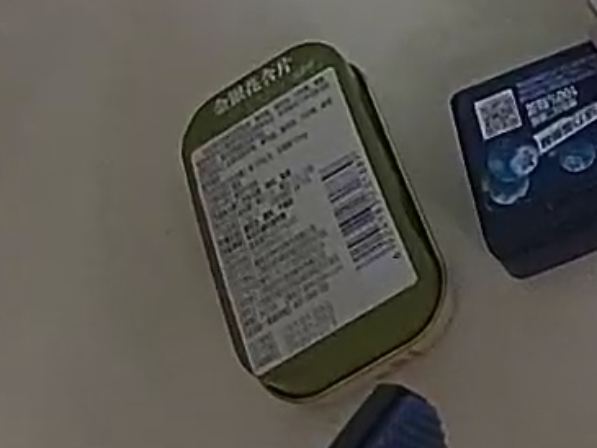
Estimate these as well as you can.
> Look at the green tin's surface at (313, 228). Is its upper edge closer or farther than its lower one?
farther
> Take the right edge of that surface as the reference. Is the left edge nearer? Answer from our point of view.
nope
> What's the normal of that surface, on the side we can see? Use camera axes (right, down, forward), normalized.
[-0.48, -0.37, -0.79]
